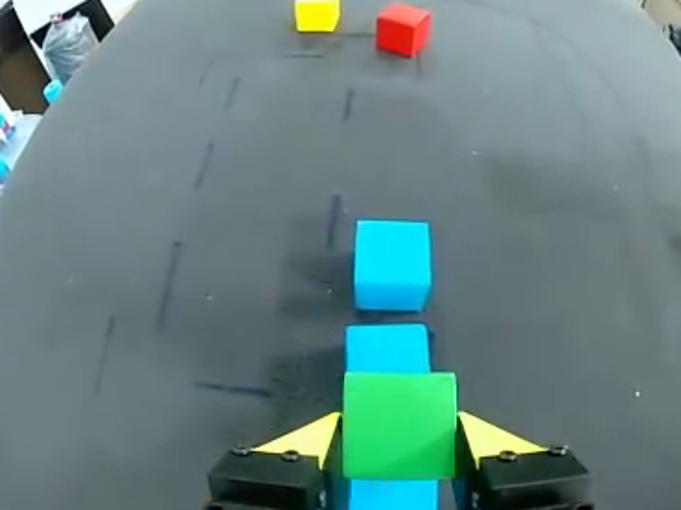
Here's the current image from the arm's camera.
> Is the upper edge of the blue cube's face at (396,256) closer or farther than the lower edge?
Farther.
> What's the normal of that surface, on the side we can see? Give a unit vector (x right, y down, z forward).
x=-0.03, y=-0.46, z=-0.89
